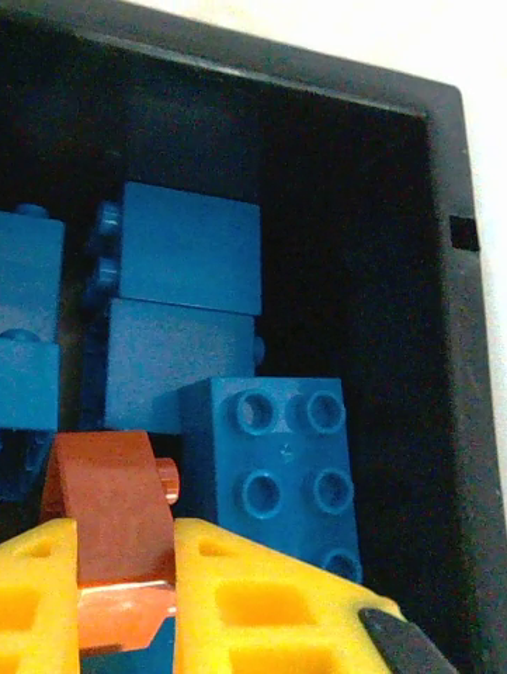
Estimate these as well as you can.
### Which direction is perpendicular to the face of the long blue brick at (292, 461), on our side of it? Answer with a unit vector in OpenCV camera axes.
x=0.43, y=-0.24, z=-0.87

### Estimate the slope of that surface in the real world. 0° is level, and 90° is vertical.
2 deg.

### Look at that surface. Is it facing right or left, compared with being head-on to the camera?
Right.

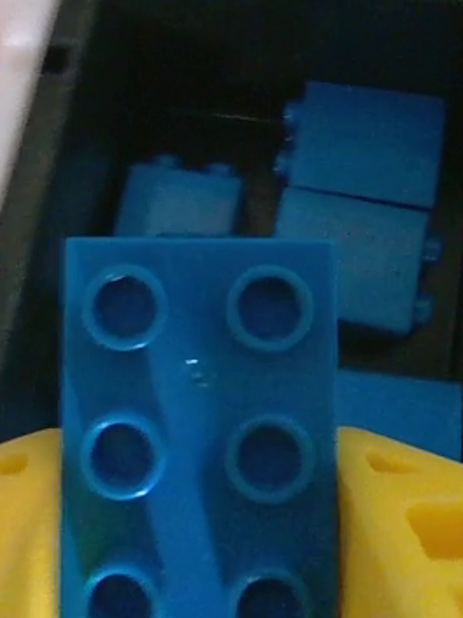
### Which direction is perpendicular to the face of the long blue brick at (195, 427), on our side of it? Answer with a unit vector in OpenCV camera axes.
x=0.02, y=0.09, z=-1.00

